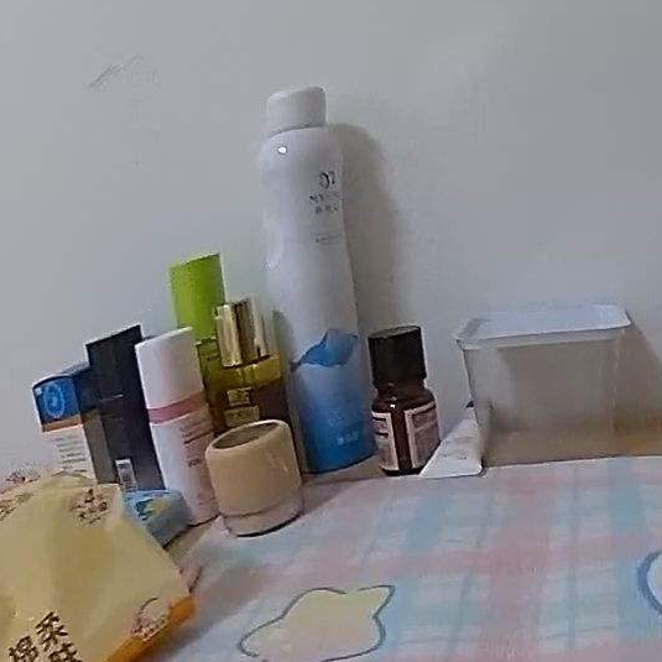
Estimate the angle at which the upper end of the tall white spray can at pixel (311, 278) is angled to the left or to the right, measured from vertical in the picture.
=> 7 degrees left
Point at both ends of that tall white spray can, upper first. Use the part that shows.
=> (294, 89) and (344, 470)
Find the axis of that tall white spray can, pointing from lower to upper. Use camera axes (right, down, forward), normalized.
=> [-0.19, -0.98, -0.07]
